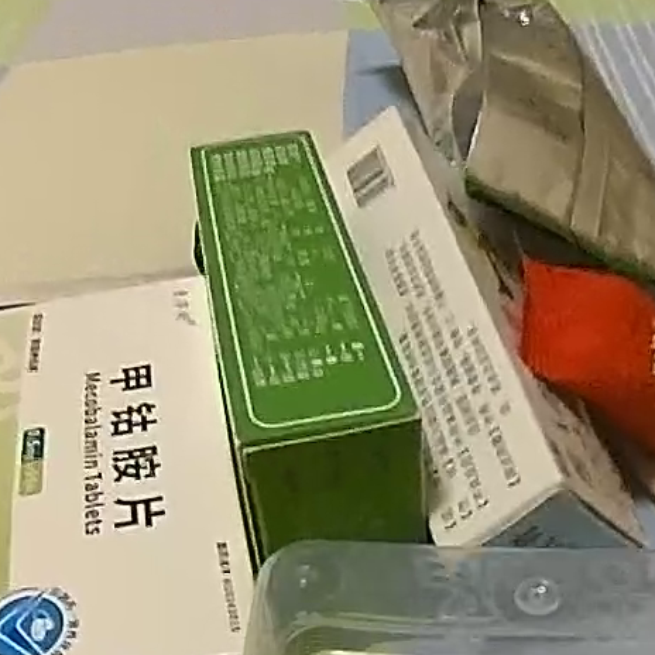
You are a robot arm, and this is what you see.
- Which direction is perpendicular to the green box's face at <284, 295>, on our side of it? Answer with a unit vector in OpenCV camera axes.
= (-0.04, -0.82, -0.58)
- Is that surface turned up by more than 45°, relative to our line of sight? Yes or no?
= yes
